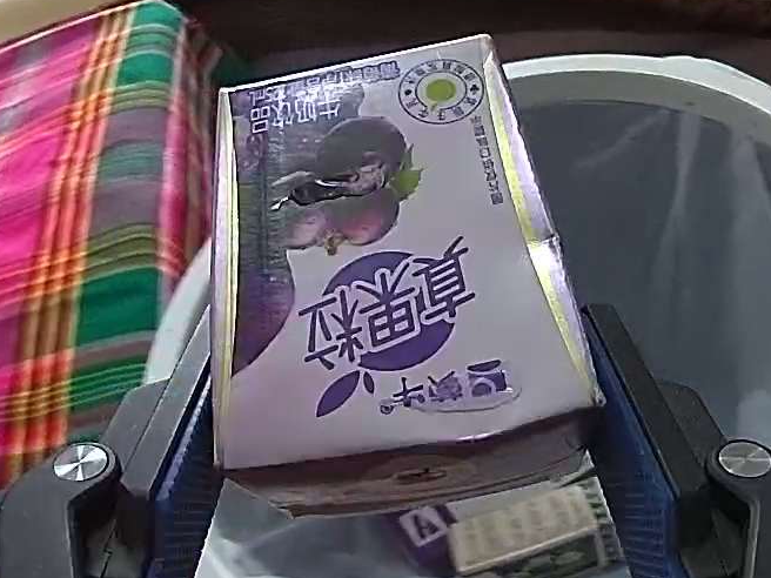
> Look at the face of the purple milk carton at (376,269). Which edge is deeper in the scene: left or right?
Left
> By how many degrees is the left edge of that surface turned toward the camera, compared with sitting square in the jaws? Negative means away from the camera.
-8
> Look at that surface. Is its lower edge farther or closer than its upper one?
Closer
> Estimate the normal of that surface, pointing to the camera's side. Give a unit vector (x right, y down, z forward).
(-0.15, -0.44, -0.89)
